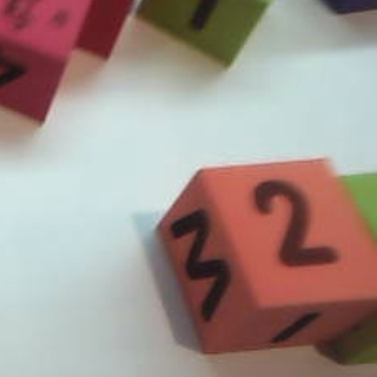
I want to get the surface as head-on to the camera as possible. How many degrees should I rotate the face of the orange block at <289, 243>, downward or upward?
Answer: Turn it down by 29 deg
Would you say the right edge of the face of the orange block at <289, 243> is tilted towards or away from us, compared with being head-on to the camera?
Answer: Away
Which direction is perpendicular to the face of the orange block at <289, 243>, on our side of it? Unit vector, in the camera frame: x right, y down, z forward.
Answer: (0.33, -0.48, -0.81)
